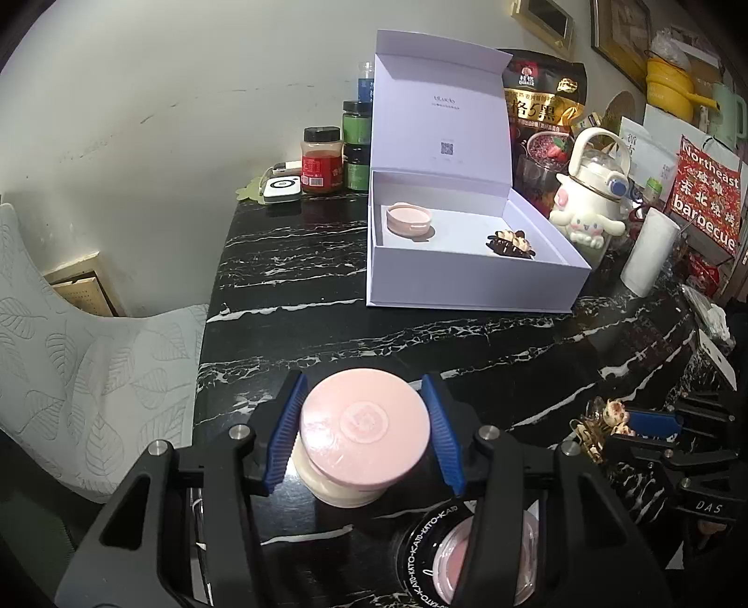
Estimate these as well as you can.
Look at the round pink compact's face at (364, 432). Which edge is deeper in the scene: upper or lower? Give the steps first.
Normal (right, down, forward): [0.08, -0.71, -0.69]
Result: Upper.

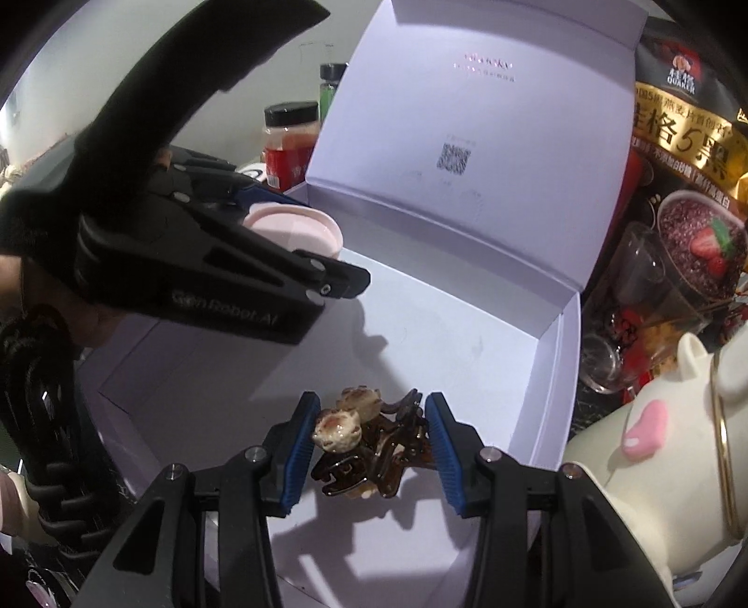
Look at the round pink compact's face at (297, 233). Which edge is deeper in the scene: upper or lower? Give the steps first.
Normal (right, down, forward): [0.35, -0.65, -0.67]
Result: Upper.

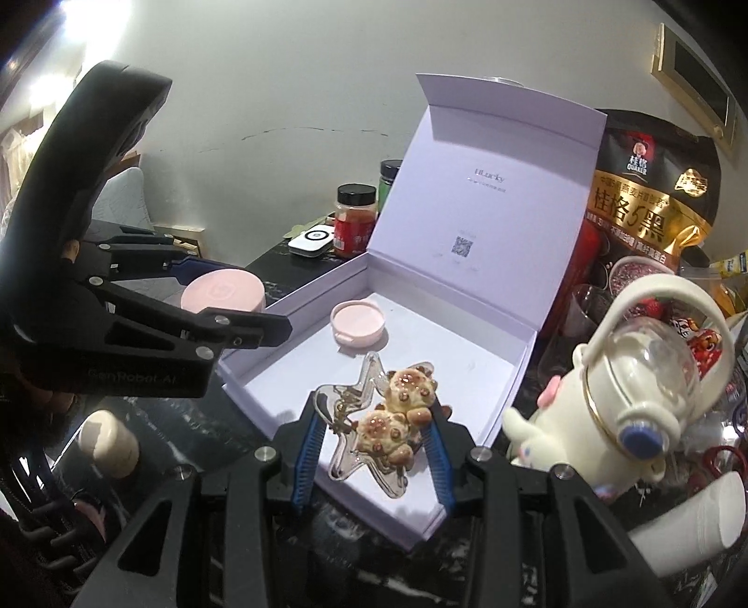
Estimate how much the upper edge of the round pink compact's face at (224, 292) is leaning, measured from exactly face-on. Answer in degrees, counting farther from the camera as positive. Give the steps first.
Normal (right, down, forward): [0.17, -0.75, -0.64]
Result: 52

